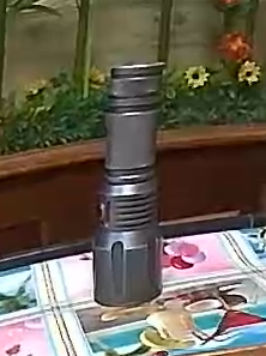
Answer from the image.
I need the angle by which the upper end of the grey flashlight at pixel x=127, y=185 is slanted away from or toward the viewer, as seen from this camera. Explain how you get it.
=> Ends: upper x=137, y=63; lower x=125, y=307
Axis, lower to upper (right, down, forward): (-0.01, -1.00, -0.09)
Result: Toward by 6 degrees
